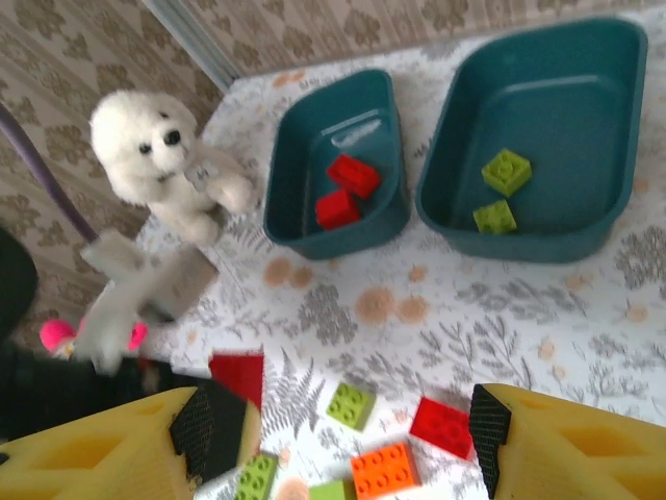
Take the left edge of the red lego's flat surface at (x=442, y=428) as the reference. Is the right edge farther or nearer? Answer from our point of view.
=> nearer
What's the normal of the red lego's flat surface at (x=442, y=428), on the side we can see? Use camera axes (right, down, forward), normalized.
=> x=-0.52, y=-0.47, z=-0.71
